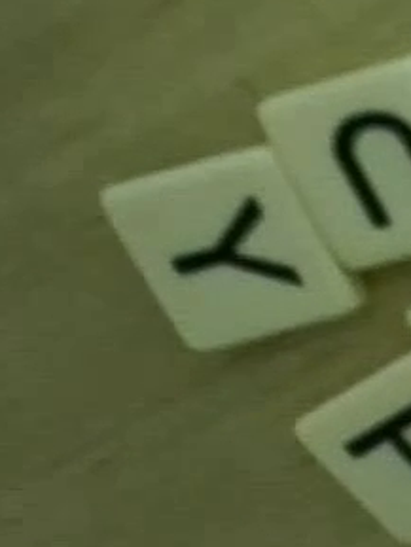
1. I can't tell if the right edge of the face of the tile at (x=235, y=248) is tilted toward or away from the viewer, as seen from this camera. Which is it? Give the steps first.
Normal (right, down, forward): (-0.45, 0.34, -0.82)
Result: Toward.
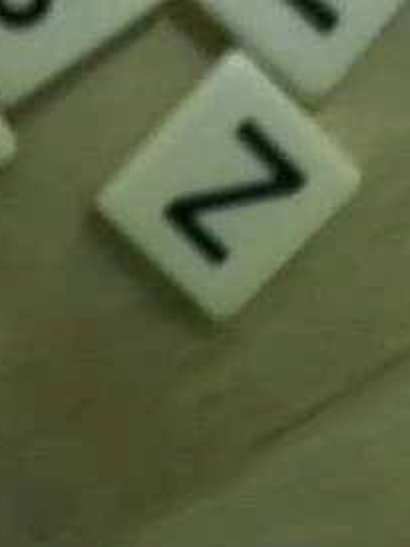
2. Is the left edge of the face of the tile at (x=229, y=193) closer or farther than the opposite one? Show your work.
Normal (right, down, forward): (0.26, 0.24, -0.93)
Result: Closer.
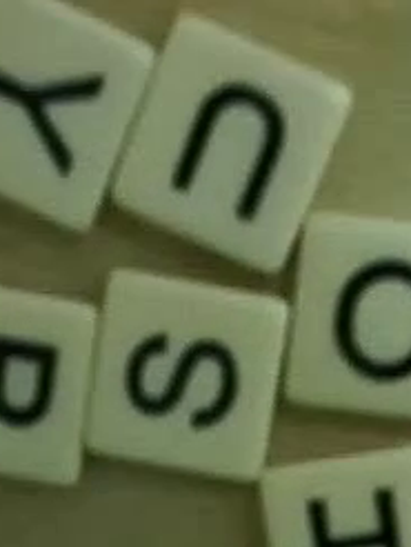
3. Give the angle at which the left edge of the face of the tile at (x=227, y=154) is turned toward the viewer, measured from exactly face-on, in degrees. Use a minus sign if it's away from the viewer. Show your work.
Normal (right, down, forward): (-0.07, 0.00, -1.00)
Result: -3
